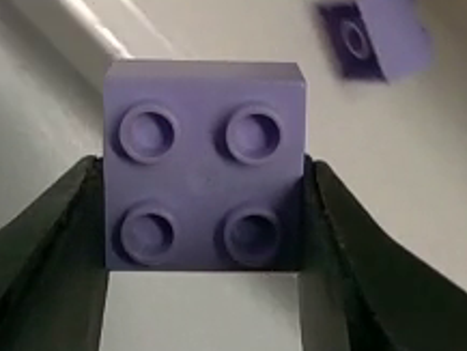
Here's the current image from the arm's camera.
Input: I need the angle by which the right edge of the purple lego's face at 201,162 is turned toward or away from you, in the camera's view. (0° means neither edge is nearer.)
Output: 0°
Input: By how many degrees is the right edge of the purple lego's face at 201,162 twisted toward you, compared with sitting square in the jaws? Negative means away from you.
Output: -3
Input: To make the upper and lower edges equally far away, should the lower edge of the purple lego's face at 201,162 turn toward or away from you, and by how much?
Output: turn it 10° toward me
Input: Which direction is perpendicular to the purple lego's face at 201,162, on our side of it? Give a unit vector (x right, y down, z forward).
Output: (0.04, 0.19, -0.98)
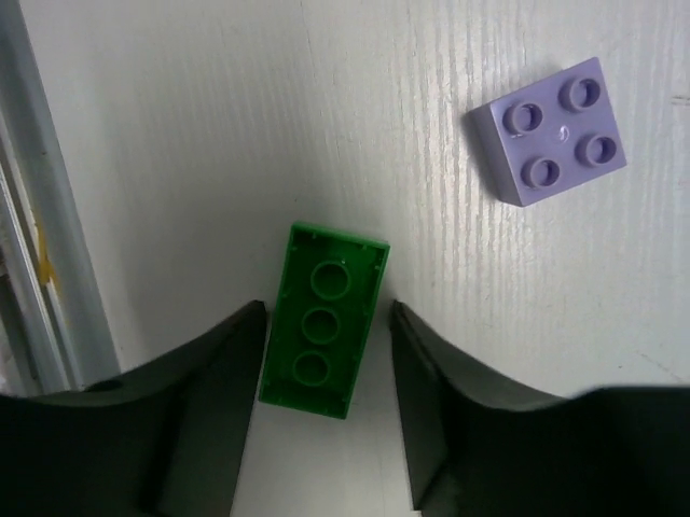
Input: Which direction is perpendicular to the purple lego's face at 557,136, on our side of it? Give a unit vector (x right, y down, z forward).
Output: (-0.03, 0.21, -0.98)
